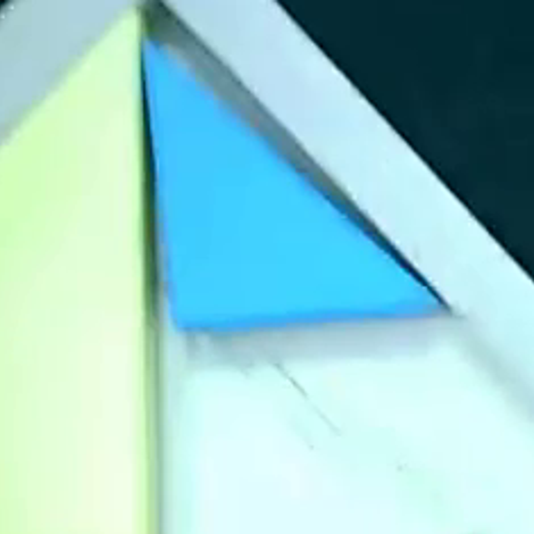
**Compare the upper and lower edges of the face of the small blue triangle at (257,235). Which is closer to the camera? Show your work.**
Normal (right, down, forward): x=-0.07, y=-0.12, z=-0.99
Result: Lower

